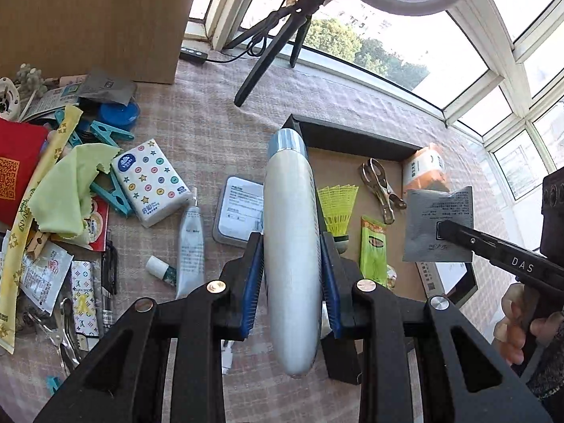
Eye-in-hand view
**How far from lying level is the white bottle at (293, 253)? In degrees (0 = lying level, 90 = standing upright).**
5°.

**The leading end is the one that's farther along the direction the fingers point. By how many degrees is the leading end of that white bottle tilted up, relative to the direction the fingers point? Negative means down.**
36

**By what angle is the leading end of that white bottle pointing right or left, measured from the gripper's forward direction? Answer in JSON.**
{"direction": "left", "degrees": 2}

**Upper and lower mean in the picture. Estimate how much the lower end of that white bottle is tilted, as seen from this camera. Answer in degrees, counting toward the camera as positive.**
26

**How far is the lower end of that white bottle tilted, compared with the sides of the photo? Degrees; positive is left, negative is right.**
-2

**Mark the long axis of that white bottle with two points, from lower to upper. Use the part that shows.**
(298, 376) and (288, 127)

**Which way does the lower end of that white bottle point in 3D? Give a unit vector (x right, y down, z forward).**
x=0.01, y=0.87, z=-0.49

